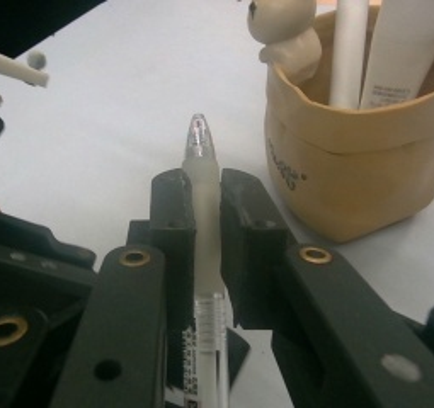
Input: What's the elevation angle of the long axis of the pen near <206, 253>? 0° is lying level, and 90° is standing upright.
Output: 18 degrees
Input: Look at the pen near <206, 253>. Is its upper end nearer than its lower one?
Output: no
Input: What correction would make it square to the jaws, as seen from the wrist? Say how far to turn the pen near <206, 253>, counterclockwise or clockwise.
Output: turn it clockwise by 1 degree
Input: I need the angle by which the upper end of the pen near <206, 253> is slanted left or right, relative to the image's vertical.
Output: left by 3 degrees
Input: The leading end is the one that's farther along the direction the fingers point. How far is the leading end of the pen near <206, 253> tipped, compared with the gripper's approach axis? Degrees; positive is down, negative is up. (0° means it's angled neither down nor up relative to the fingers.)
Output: -49
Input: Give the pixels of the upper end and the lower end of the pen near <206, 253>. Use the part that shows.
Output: <199, 114> and <214, 407>
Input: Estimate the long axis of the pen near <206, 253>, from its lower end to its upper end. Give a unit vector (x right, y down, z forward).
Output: x=-0.06, y=-0.92, z=0.39
